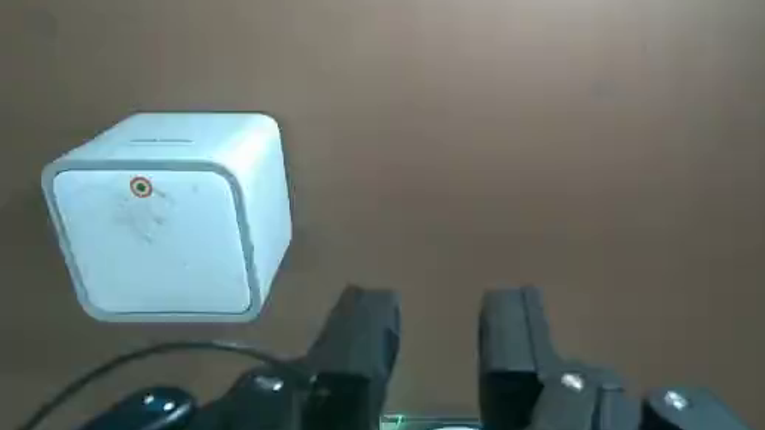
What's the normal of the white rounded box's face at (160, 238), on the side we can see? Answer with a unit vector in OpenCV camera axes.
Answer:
(-0.12, 0.52, -0.85)
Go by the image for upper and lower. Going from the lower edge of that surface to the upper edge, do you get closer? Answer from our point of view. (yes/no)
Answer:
yes
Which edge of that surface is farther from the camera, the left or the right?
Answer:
the left edge
